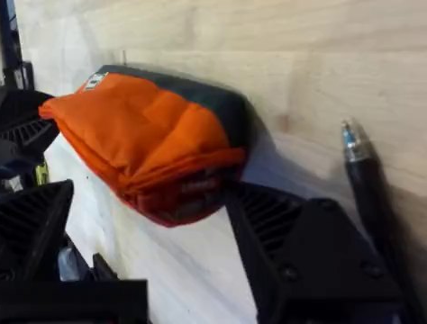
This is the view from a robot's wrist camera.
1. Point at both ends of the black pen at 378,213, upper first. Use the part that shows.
347,120 and 415,323
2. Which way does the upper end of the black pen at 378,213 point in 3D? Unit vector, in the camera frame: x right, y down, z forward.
(-0.27, -0.96, 0.04)
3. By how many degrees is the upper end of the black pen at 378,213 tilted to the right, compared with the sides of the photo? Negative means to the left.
-19
